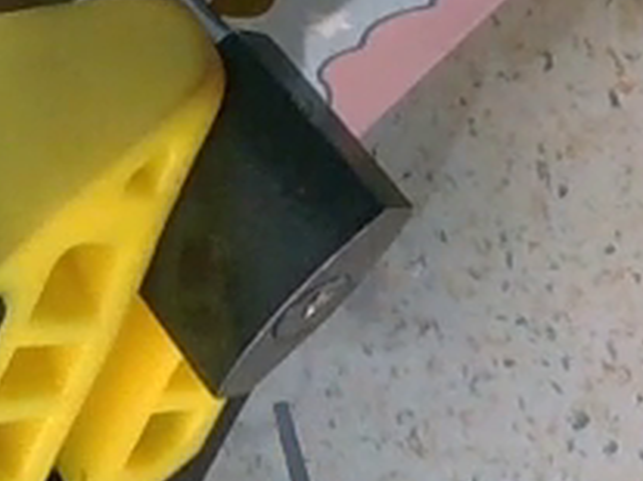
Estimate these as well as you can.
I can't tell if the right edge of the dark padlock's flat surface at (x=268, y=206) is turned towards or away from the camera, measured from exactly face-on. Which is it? Towards.
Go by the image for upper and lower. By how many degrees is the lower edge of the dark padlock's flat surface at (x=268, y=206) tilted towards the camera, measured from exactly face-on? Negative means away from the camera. 5
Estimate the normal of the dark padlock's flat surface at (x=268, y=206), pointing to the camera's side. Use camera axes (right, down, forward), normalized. x=-0.51, y=-0.05, z=-0.86
